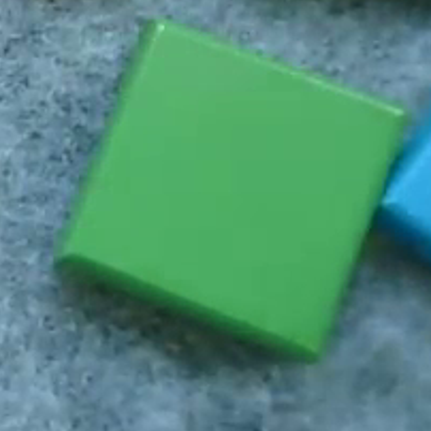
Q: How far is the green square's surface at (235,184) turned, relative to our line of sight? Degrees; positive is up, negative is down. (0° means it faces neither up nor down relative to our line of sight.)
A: 9
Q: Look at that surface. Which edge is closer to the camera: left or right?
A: The left edge
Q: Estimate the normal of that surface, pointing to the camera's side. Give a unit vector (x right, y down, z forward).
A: [0.29, -0.11, -0.95]
